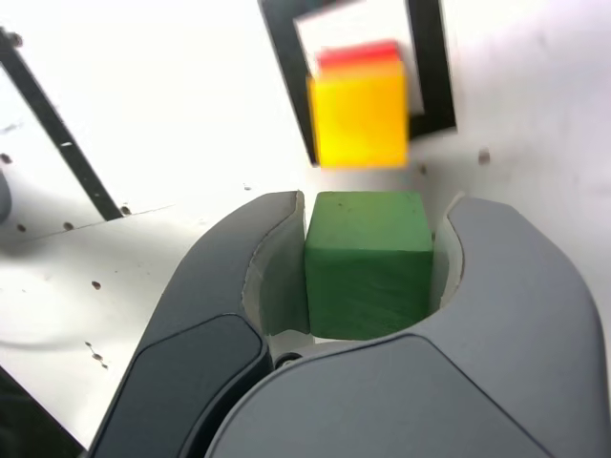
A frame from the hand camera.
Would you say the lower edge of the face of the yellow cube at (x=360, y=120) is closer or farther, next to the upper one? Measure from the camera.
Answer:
farther
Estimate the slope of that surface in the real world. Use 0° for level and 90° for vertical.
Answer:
3 degrees
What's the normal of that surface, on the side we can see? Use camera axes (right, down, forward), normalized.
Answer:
[-0.16, 0.48, -0.86]
